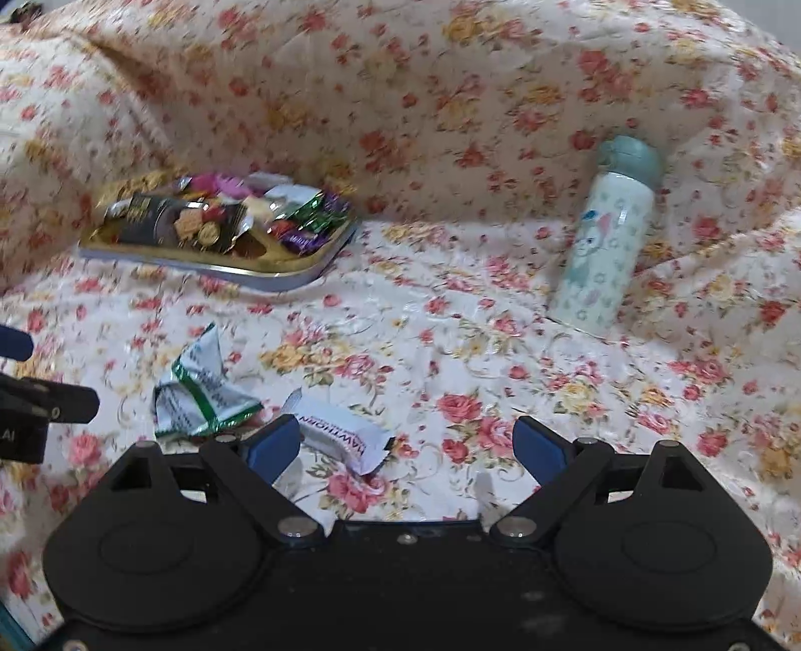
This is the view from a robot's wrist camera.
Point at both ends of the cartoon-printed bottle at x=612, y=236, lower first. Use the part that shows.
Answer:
x=577, y=331 and x=639, y=139
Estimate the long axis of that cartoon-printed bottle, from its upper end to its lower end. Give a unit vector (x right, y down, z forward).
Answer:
[-0.29, 0.92, 0.28]
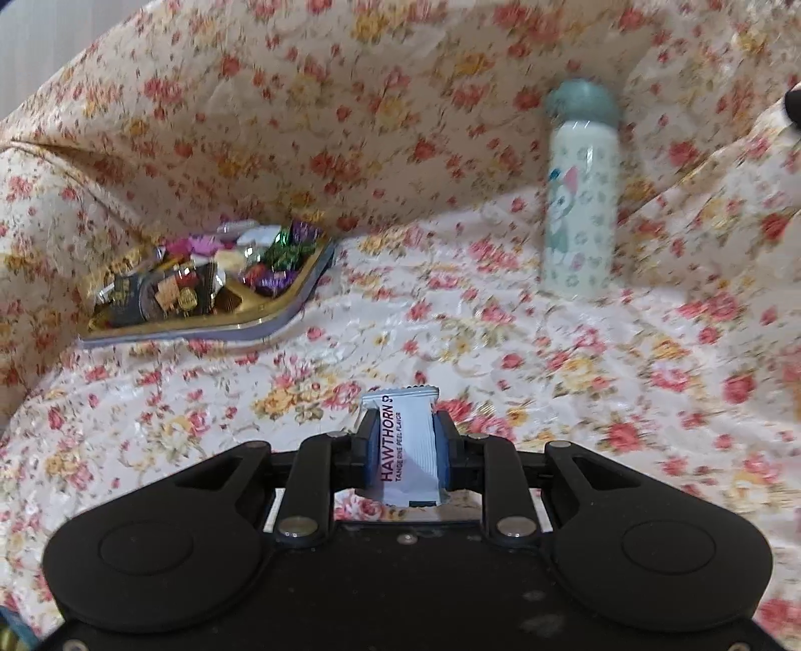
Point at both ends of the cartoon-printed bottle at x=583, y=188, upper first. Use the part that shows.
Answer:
x=583, y=79 and x=573, y=298
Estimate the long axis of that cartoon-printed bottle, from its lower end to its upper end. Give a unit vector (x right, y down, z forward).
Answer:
[0.03, -0.96, -0.28]
